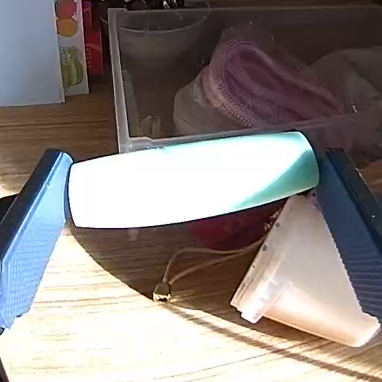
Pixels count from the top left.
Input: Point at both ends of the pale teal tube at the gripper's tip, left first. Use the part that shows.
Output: (67, 200) and (315, 157)
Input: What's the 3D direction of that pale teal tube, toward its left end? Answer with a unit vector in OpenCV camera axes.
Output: x=-0.98, y=0.17, z=-0.04
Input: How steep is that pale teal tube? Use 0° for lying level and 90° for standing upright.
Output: 7 degrees
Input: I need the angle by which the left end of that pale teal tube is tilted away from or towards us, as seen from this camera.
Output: 3 degrees towards
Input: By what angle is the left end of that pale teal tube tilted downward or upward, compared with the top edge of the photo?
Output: 10 degrees down
